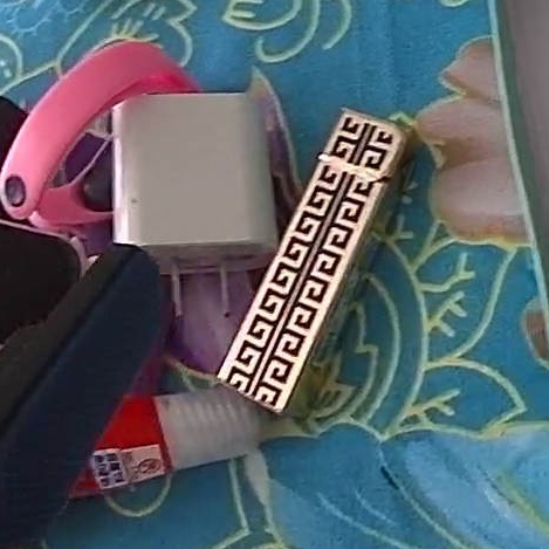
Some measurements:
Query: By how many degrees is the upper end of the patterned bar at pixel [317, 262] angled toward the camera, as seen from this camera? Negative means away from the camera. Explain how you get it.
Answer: Ends: upper [377, 118]; lower [259, 406]
Axis, lower to upper (right, down, forward): (0.39, -0.92, 0.06)
Result: -6
